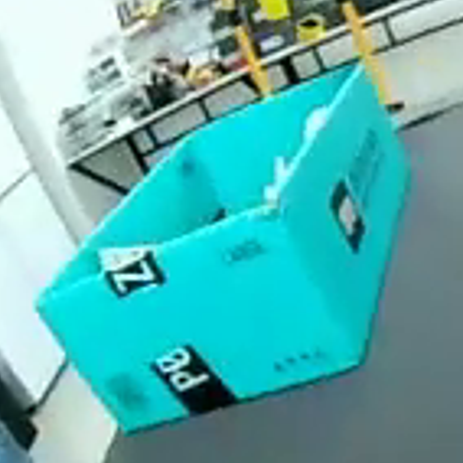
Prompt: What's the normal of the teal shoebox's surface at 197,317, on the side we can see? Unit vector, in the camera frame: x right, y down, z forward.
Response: x=-0.30, y=0.48, z=-0.82

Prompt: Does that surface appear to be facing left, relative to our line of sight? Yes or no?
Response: Yes.

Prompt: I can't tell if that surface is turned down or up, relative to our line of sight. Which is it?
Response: Down.

